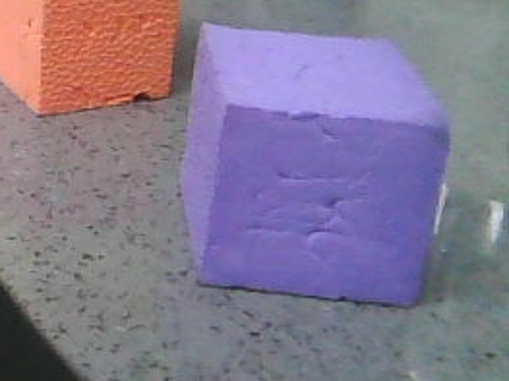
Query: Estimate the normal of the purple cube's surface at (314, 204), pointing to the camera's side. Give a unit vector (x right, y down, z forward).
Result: x=0.14, y=0.50, z=-0.85
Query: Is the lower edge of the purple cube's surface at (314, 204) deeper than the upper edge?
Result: yes
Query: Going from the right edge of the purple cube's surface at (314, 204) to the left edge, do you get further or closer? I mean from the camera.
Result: closer
